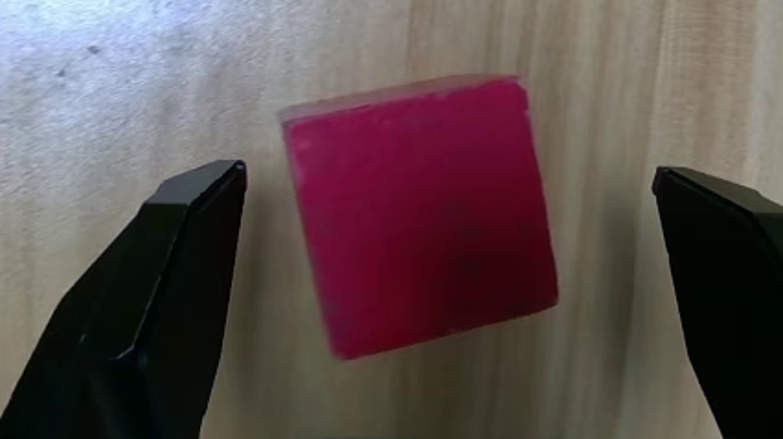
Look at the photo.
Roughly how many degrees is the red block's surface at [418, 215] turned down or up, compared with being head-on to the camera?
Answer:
11 degrees down.
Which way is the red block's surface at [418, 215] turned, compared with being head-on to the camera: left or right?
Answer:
Right.
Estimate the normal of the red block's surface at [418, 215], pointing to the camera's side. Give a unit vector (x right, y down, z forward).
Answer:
x=0.18, y=0.19, z=-0.97
